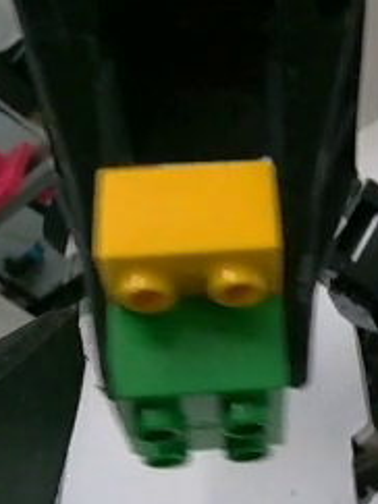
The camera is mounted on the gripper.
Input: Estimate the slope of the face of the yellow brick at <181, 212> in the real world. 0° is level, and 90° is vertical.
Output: 41 degrees
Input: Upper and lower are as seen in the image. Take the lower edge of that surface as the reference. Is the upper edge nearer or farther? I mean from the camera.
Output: farther
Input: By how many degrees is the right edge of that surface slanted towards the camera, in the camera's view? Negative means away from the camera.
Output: 8
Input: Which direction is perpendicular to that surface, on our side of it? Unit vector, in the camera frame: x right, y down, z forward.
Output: (-0.11, -0.55, -0.83)
